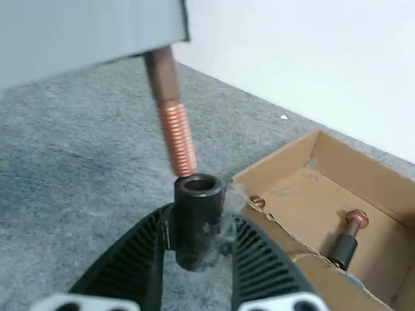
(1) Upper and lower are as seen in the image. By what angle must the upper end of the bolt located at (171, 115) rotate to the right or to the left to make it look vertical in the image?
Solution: turn it to the right by 11°
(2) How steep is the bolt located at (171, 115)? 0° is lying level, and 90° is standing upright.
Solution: 62°
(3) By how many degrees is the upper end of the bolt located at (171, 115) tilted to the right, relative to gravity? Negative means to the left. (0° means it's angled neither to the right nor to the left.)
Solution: -17
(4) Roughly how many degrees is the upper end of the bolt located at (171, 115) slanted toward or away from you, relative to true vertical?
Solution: away from me by 23°
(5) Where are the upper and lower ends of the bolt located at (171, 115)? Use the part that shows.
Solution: (158, 48) and (183, 176)
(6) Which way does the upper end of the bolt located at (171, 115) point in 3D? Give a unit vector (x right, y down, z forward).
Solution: (-0.16, -0.95, -0.27)
